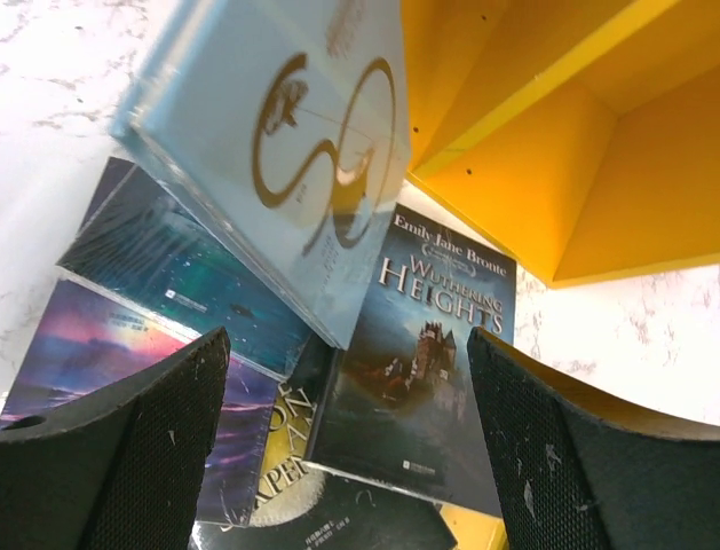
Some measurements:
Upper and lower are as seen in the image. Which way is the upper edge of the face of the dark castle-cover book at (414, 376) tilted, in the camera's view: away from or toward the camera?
away from the camera
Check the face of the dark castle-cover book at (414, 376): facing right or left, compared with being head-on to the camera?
right
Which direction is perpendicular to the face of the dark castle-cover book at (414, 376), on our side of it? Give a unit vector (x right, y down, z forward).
[0.39, -0.40, -0.83]
